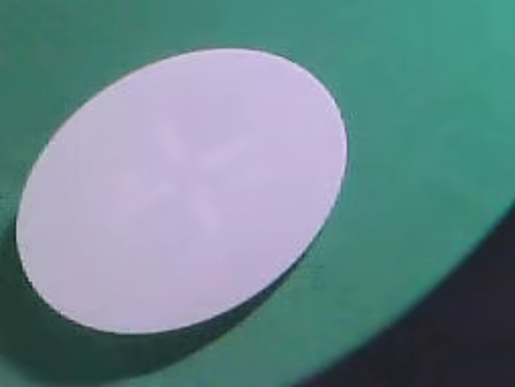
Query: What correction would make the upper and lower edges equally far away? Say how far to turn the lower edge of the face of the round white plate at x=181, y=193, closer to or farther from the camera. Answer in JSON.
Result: {"turn": "farther", "degrees": 31}
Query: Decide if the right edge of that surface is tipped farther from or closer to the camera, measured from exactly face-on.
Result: Closer
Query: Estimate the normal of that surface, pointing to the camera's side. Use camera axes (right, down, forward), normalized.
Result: (-0.28, -0.48, -0.83)
